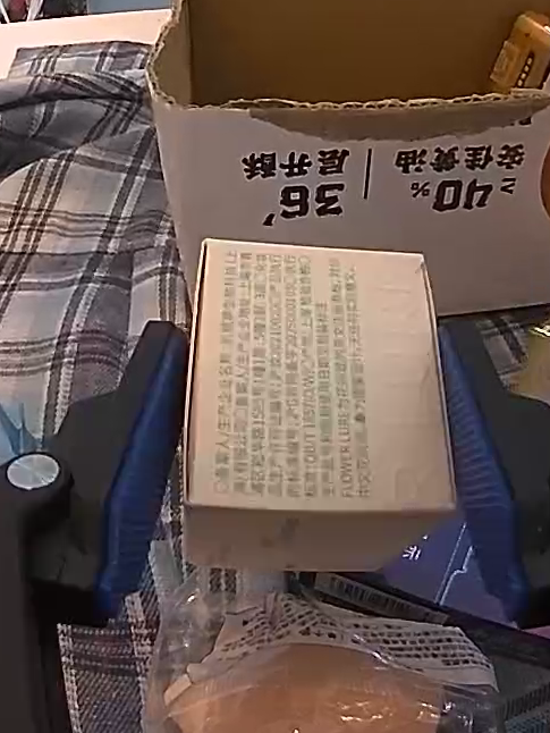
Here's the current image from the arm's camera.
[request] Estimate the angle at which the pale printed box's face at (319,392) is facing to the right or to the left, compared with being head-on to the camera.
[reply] right by 4°
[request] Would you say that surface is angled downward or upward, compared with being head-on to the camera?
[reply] up
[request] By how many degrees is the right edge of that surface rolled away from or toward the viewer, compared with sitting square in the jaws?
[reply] away by 2°
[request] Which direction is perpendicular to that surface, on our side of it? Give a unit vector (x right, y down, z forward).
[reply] [0.01, -0.46, -0.89]
